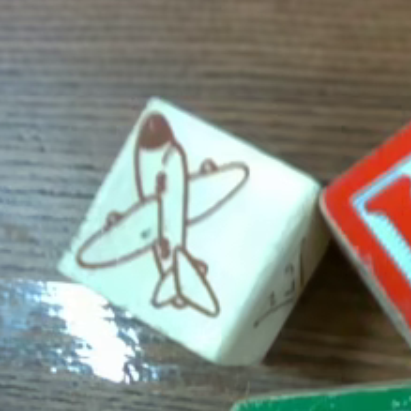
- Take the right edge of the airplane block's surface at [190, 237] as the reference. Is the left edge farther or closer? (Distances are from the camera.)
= Farther
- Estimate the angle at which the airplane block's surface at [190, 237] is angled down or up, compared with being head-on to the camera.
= 12° up
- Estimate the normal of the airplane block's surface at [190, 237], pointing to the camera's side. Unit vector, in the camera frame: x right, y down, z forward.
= [-0.32, -0.25, -0.92]
